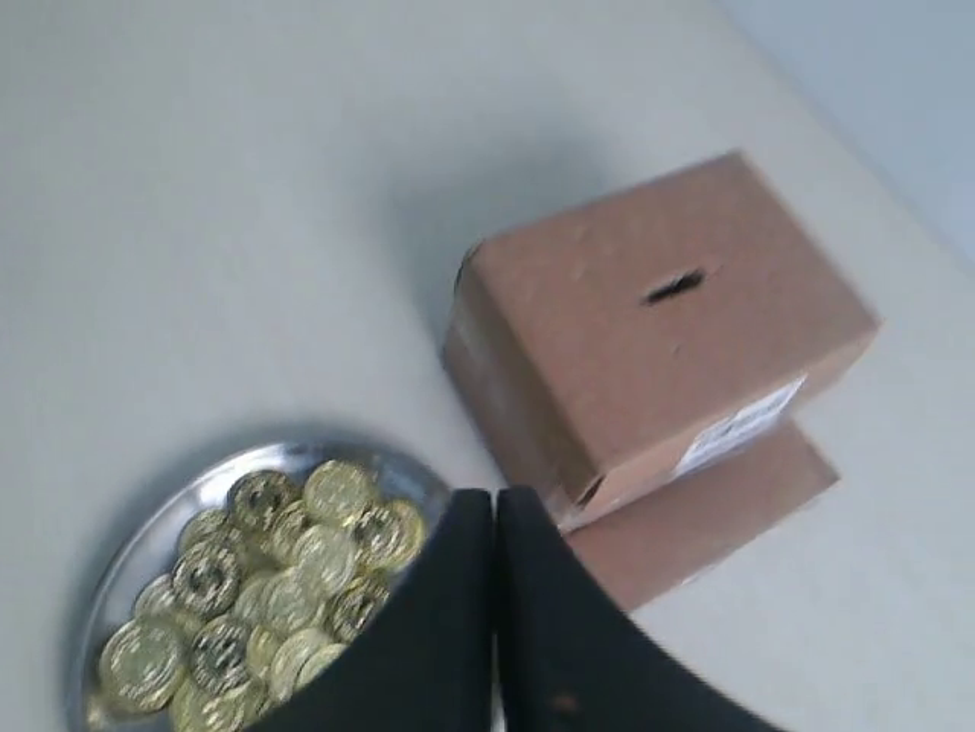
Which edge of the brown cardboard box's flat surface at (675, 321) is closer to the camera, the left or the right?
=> the left edge
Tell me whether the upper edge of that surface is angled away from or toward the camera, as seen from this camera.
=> away from the camera
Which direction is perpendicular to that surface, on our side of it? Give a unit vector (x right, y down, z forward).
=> (0.20, -0.47, -0.86)
